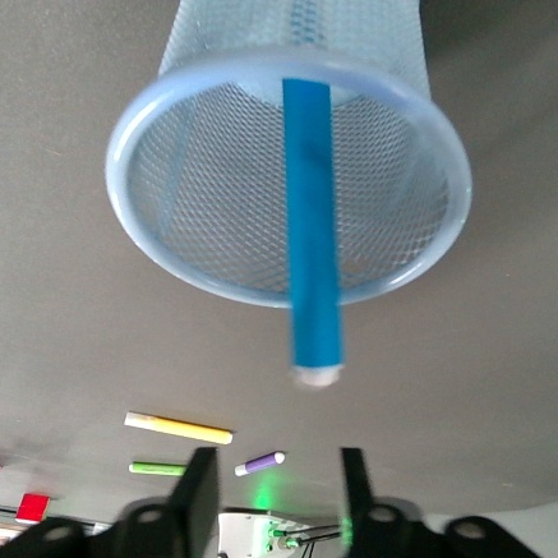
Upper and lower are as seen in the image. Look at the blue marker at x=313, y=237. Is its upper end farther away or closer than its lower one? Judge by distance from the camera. Farther away.
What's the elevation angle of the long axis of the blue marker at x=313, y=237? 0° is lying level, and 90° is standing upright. 59°.
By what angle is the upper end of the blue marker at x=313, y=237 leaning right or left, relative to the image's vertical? Left by 3°.
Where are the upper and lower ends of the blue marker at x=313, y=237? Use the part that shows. x=305, y=77 and x=320, y=386
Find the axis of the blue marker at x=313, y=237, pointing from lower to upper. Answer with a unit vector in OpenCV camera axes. x=-0.05, y=-1.00, z=0.08
